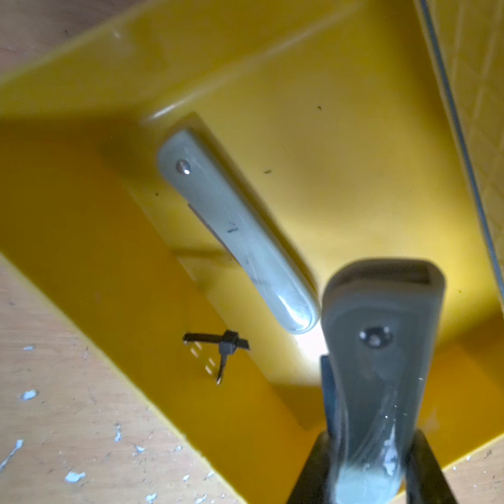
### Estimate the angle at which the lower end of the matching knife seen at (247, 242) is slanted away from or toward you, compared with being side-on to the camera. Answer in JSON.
{"direction": "away", "degrees": 3}

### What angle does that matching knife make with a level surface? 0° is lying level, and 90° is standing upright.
5 degrees

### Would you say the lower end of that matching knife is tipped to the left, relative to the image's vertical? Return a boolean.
false

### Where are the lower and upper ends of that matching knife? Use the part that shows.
(312, 328) and (167, 137)

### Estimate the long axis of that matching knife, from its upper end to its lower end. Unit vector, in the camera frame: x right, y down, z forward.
(0.61, 0.79, 0.07)

